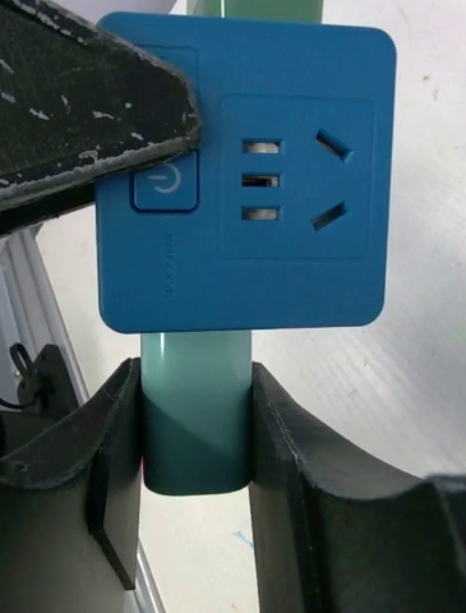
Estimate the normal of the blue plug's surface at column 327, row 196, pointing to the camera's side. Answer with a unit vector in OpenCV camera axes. (0.19, 0.14, -0.97)
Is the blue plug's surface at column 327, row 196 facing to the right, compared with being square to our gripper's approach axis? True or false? true
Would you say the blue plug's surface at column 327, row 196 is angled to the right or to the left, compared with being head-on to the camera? to the right
